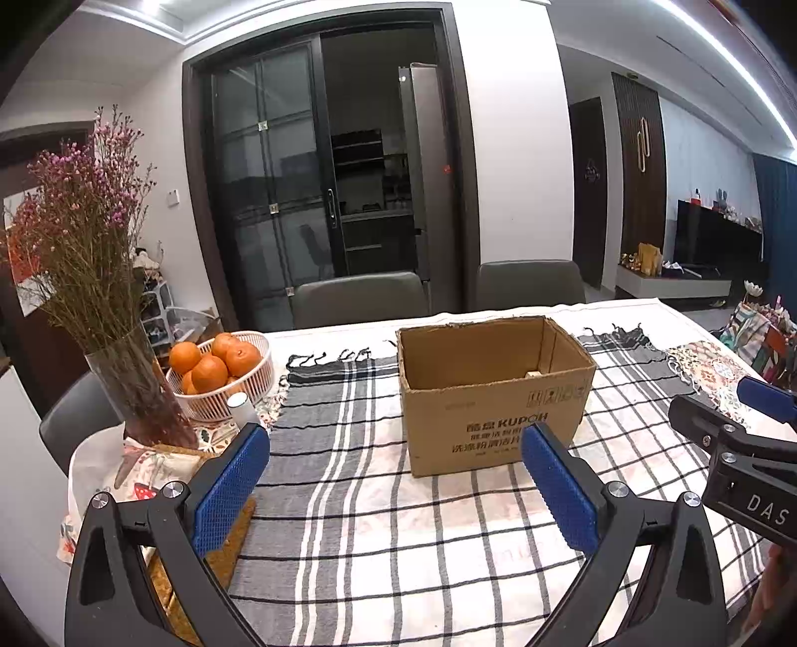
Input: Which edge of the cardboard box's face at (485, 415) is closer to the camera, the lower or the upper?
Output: the upper edge
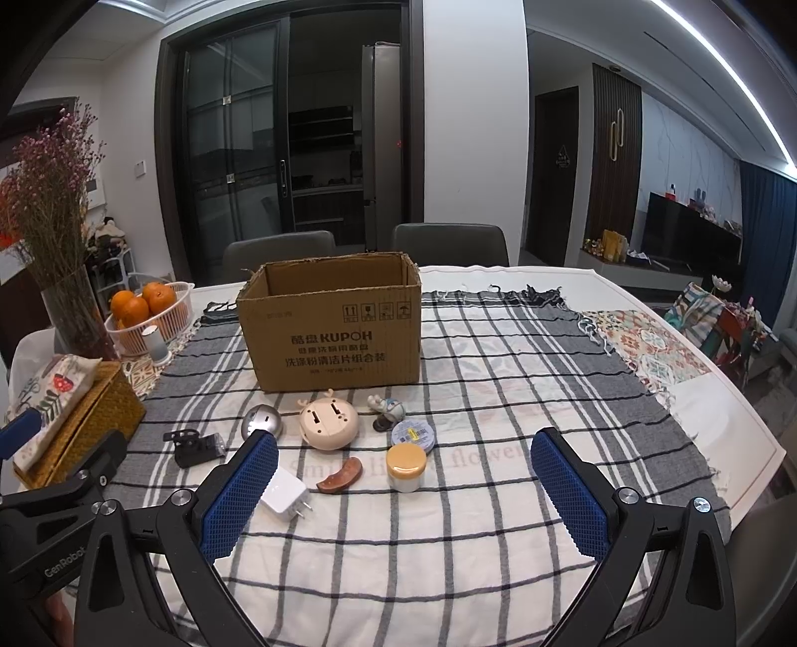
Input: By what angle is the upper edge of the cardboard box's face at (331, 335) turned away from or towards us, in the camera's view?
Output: 32 degrees towards us
